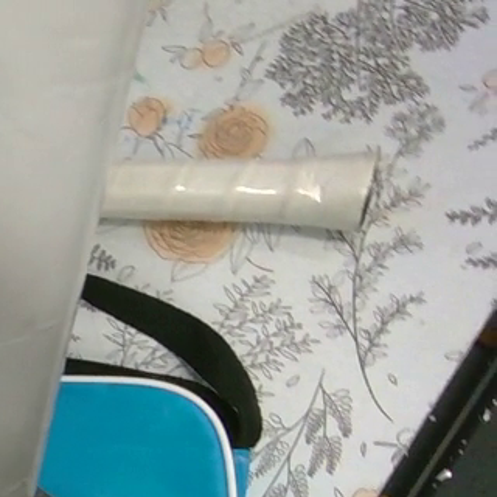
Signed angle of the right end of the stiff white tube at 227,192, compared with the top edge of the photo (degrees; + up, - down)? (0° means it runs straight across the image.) 0
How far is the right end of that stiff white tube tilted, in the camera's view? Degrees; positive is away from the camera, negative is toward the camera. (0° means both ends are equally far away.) -2
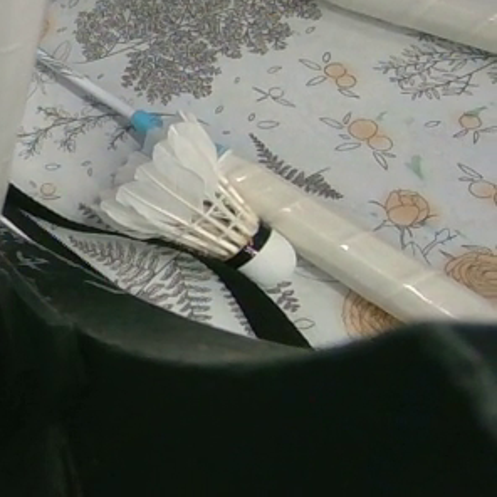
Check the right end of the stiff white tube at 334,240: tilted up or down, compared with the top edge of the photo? Down
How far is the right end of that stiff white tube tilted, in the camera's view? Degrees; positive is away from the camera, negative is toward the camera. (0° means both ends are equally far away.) -4
